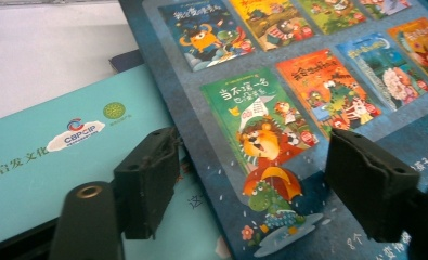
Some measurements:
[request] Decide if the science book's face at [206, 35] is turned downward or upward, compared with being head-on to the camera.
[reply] upward
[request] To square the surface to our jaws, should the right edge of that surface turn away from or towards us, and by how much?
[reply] turn it 7° towards us
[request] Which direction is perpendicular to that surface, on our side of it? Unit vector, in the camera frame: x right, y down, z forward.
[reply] (0.06, -0.43, -0.90)
